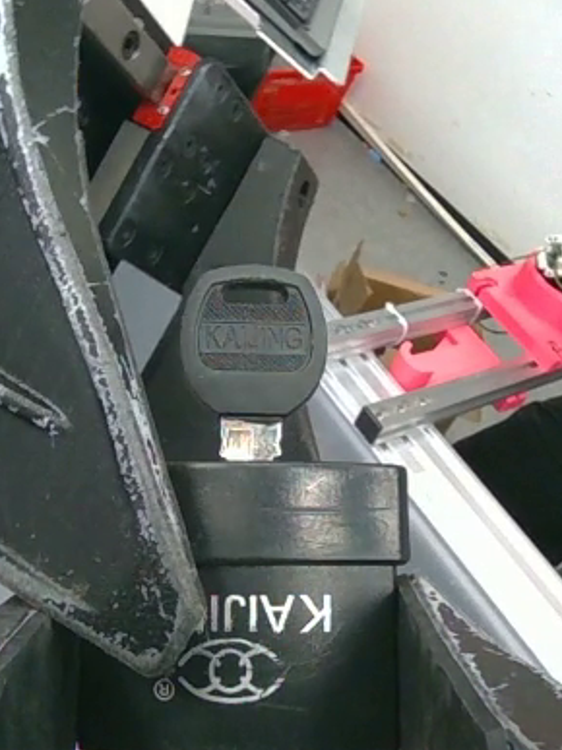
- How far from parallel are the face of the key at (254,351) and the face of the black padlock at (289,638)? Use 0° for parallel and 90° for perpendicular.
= 3 degrees
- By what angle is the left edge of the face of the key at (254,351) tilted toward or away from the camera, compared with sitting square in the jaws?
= away by 2 degrees
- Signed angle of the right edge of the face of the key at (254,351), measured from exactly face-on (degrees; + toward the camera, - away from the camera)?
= 3
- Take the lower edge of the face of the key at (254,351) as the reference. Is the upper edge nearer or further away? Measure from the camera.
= further away
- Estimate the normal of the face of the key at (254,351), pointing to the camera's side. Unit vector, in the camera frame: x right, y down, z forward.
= (-0.02, -0.23, -0.97)
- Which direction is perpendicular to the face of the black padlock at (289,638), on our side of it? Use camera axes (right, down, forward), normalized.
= (0.01, -0.19, -0.98)
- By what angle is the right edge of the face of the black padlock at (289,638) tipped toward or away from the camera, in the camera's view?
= away by 1 degree
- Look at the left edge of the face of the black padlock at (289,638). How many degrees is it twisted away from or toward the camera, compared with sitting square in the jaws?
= 0 degrees
